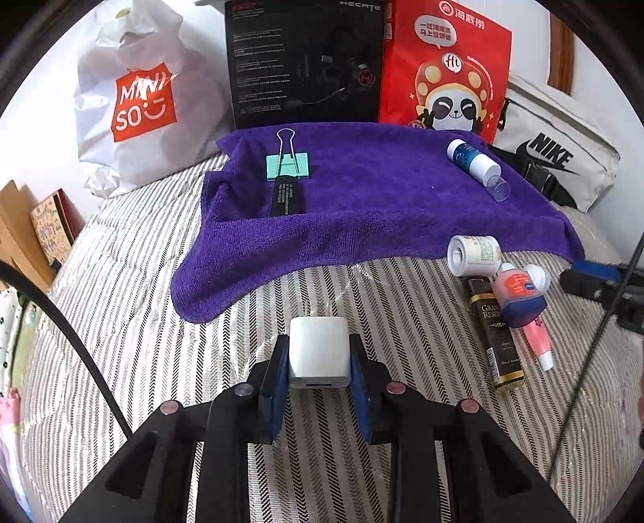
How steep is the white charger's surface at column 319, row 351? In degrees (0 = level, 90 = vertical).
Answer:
7 deg.
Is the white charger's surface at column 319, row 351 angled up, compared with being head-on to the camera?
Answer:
Yes.
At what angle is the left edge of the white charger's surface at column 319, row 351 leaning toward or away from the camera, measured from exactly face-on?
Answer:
3 deg toward.
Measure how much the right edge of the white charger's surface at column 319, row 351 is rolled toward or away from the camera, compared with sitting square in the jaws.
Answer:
2 deg away.
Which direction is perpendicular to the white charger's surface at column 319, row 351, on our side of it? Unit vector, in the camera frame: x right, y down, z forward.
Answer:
x=0.06, y=-0.60, z=-0.79
